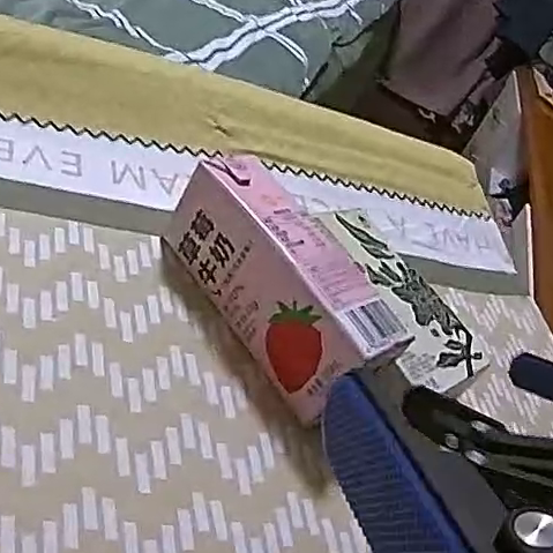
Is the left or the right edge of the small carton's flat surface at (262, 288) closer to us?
The right edge
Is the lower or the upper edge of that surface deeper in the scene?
The lower edge
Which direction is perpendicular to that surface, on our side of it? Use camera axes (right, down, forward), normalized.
x=-0.61, y=0.12, z=-0.78
